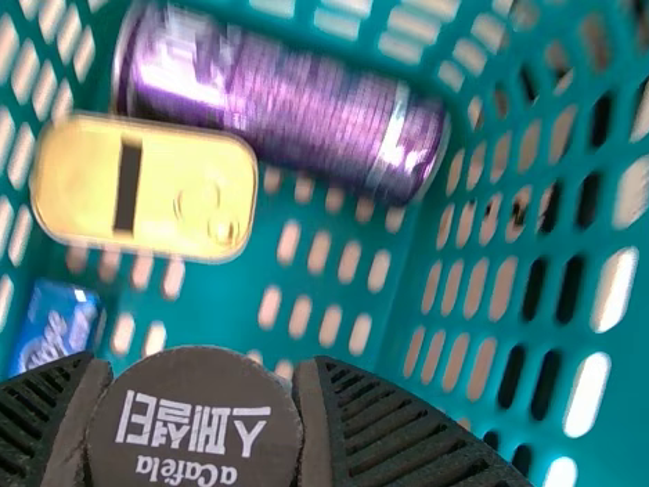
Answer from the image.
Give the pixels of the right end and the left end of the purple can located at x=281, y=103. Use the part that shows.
x=439, y=163 and x=118, y=42

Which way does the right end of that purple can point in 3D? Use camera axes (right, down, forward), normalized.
[0.92, 0.34, 0.18]

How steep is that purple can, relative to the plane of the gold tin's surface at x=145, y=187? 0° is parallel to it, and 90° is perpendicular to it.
0 deg

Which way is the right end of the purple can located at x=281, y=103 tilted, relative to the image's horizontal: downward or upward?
Down

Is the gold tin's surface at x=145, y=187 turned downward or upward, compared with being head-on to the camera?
Up

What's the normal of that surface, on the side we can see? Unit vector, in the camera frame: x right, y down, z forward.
[0.23, -0.09, -0.97]

